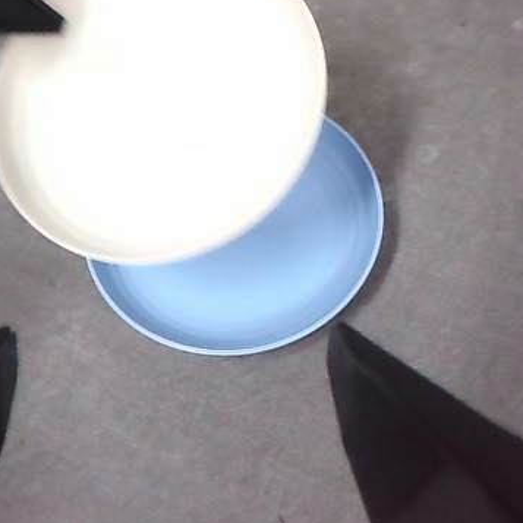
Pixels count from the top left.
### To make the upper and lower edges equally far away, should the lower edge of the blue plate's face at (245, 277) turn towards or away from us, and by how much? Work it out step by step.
Normal (right, down, forward): x=-0.07, y=-0.44, z=-0.90
Result: Turn it 25° away from us.

